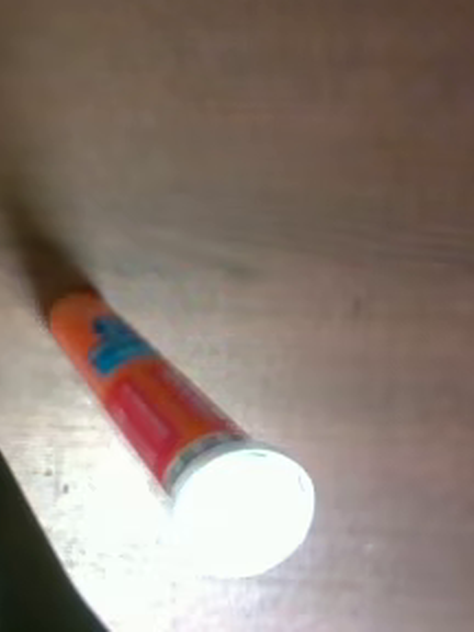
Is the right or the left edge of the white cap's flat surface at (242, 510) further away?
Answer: right
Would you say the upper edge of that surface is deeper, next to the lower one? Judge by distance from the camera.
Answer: no
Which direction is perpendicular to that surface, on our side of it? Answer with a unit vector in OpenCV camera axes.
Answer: x=0.40, y=0.25, z=-0.88
